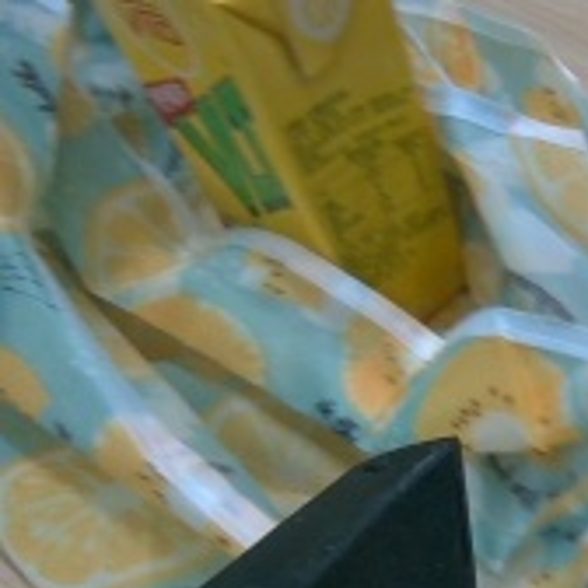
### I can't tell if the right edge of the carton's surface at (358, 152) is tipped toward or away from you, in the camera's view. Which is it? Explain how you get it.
Normal (right, down, forward): [0.48, 0.40, -0.78]
Result: Away.

